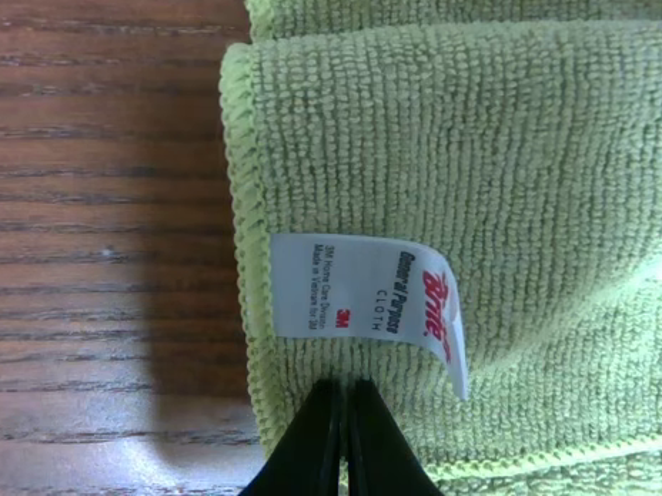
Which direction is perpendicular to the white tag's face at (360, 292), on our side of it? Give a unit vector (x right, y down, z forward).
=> (-0.02, 0.28, -0.96)
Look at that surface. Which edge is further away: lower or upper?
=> The lower edge.
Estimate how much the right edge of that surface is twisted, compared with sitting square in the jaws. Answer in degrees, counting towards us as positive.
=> 0
